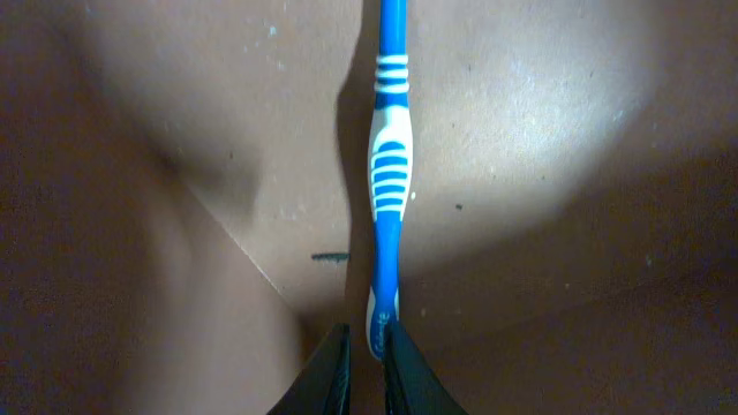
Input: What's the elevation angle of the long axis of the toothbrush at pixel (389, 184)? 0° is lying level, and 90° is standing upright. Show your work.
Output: Ends: upper (393, 0); lower (386, 359)
Axis, lower to upper (right, down, forward): [0.00, -0.92, -0.40]
Up: [-0.01, 0.53, -0.85]
Result: 9°
